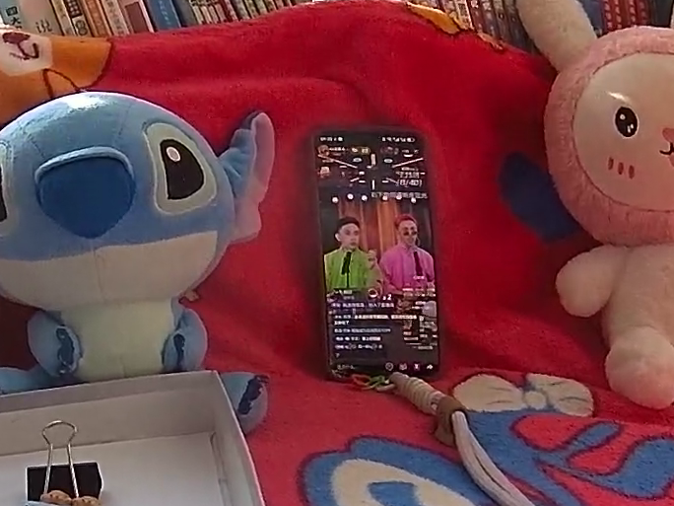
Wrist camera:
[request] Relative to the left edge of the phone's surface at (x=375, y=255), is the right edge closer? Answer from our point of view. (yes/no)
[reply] no
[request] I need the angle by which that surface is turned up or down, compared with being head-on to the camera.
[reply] 9° up
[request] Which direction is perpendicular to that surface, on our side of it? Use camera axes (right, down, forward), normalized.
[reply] (0.09, -0.16, -0.98)
